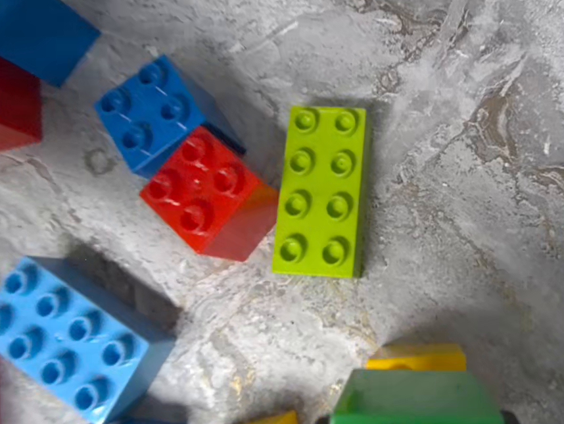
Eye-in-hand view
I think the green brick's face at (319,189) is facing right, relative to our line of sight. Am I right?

No

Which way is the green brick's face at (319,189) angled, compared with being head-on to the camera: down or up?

Up

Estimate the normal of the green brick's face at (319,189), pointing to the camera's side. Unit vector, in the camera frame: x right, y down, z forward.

(-0.31, -0.19, -0.93)

